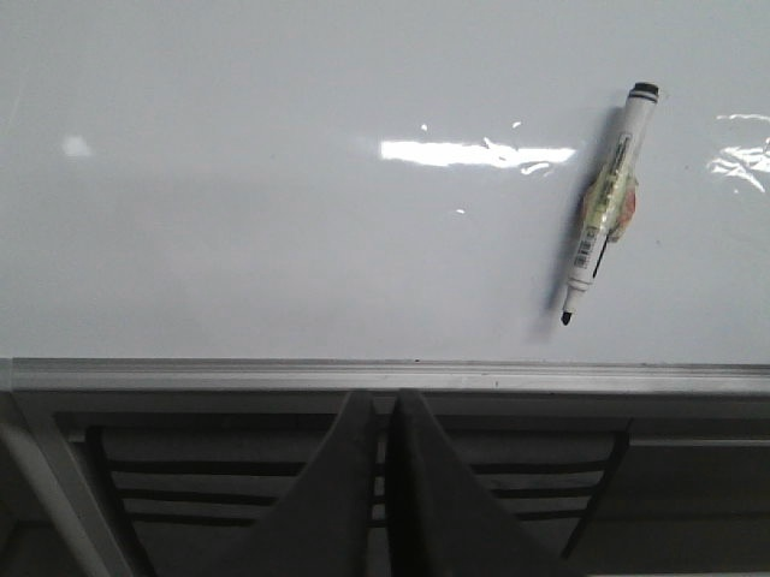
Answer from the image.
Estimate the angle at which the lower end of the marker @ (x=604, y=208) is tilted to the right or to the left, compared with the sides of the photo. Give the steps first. Ends: lower (x=564, y=324); upper (x=647, y=83)
Result: 19° left
